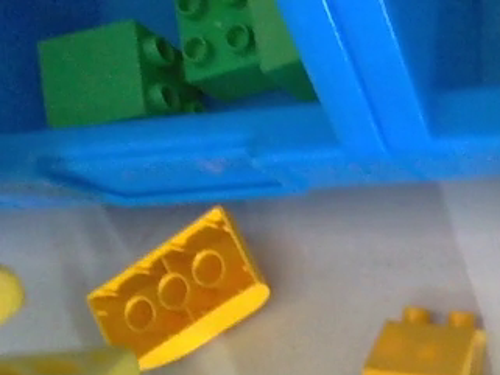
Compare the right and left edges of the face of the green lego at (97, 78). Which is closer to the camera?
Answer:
The right edge.
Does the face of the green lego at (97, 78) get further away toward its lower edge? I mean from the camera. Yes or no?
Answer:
No.
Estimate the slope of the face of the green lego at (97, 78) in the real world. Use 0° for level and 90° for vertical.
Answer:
1°.
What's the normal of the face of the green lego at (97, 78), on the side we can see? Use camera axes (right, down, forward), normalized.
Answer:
x=-0.53, y=-0.24, z=-0.81
